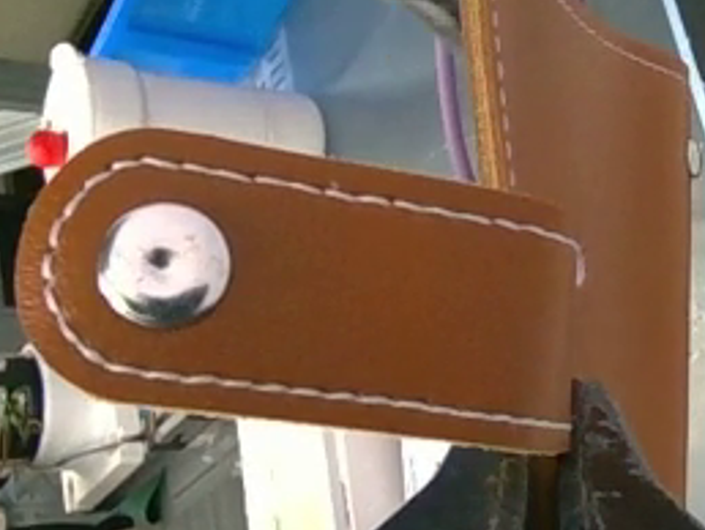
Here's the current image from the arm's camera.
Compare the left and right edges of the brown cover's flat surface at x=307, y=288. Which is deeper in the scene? Right
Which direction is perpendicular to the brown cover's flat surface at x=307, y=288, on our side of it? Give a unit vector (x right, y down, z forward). [0.29, 0.00, -0.96]
